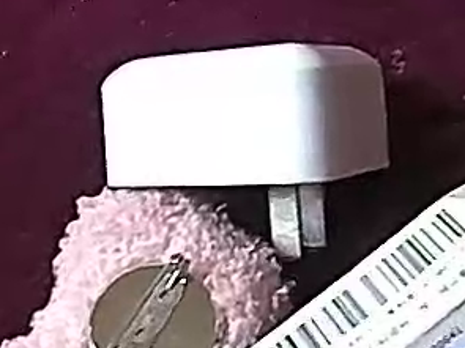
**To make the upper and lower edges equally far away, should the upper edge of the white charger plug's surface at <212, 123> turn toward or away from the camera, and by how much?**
Turn it toward the camera by 7°.

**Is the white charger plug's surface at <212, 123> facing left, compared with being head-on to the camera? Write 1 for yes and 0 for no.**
1

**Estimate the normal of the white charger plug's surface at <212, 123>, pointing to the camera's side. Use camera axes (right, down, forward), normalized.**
(-0.49, -0.06, -0.87)

